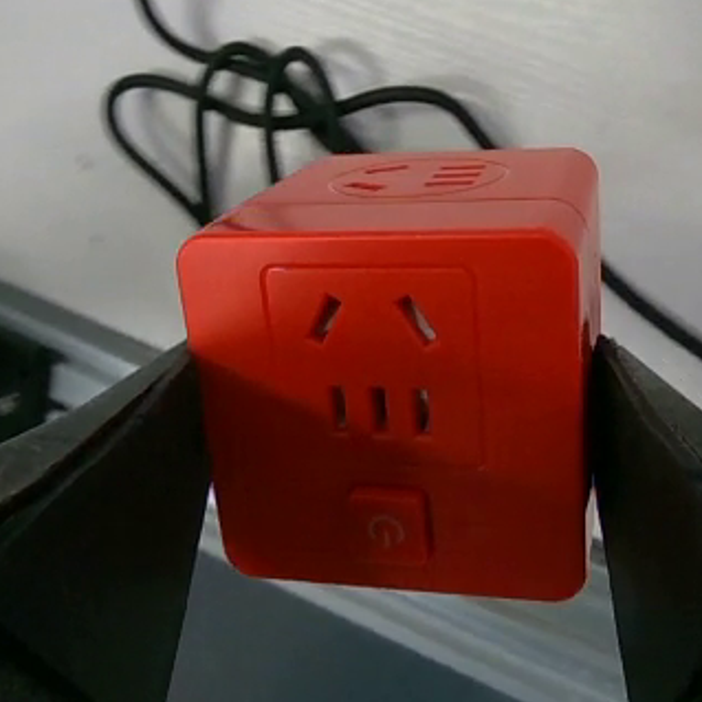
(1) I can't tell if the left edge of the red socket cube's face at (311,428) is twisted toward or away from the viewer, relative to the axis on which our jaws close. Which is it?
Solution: Away.
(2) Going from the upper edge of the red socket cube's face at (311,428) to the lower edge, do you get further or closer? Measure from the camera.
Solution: Further.
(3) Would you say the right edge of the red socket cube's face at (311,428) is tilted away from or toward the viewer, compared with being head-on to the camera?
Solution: Toward.
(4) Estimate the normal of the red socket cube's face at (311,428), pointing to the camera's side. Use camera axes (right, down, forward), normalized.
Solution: [-0.31, 0.39, -0.87]
